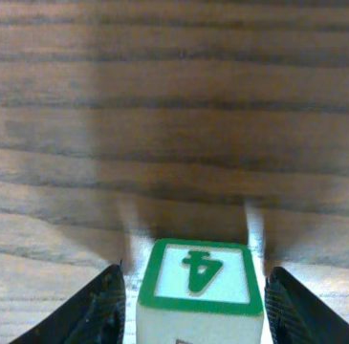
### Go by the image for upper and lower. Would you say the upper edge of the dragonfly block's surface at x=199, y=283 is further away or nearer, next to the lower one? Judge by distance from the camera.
further away

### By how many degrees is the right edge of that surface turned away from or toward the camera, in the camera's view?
away from the camera by 2 degrees

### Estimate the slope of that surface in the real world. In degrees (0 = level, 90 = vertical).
84 degrees

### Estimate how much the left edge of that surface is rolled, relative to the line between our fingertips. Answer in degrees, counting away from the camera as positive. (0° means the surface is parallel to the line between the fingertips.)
-1

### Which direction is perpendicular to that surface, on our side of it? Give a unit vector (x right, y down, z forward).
(-0.01, -0.91, -0.41)

